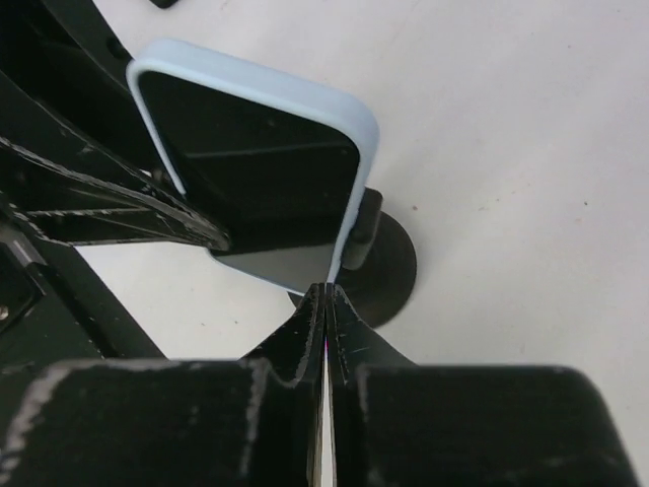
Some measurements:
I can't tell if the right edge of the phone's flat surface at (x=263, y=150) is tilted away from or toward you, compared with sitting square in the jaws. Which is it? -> toward
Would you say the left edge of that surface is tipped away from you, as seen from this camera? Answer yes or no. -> yes
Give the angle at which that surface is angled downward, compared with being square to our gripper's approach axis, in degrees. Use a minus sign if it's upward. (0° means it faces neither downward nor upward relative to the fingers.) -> 14
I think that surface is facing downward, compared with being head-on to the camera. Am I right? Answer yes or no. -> yes
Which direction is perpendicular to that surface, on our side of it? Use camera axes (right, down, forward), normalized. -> x=-0.26, y=0.88, z=-0.41
